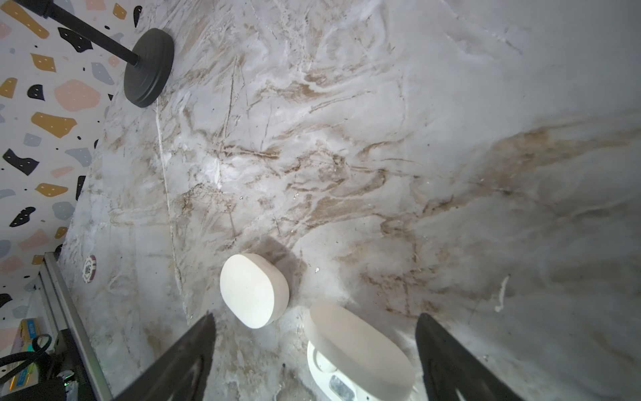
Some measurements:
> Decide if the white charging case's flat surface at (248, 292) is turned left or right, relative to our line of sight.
left
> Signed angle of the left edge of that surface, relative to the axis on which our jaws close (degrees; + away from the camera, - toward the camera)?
28
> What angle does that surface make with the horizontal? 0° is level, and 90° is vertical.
1°
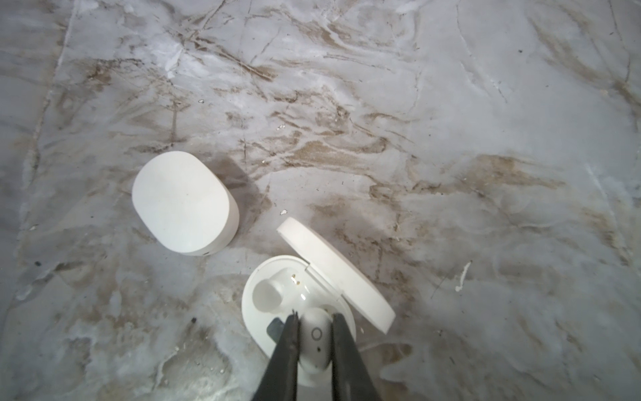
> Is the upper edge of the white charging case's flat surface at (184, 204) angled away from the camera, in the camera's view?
yep
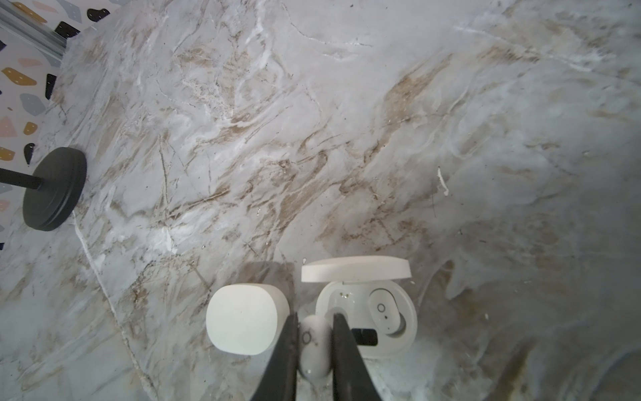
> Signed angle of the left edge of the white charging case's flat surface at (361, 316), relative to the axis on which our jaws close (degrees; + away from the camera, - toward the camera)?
23
